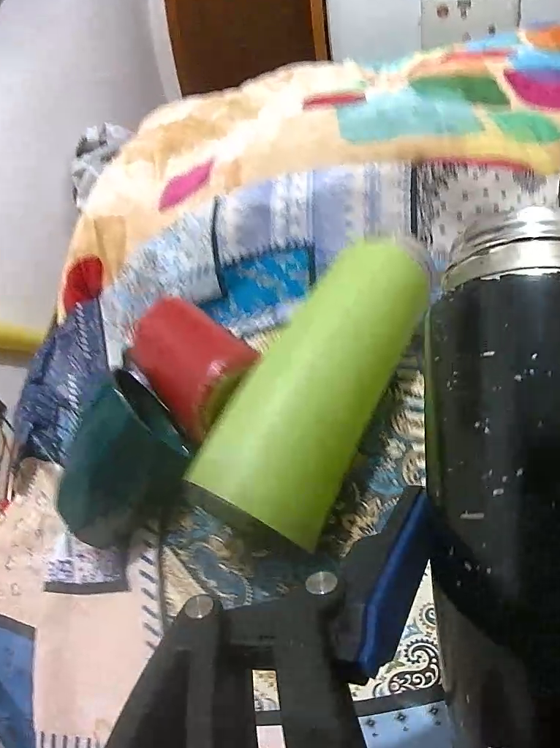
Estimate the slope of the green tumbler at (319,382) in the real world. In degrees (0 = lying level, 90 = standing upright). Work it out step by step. Ends: upper (410,239); lower (246,534)
Axis, lower to upper (right, down, forward): [0.50, -0.76, 0.41]
Up: [-0.39, -0.62, -0.68]
Result: 0°
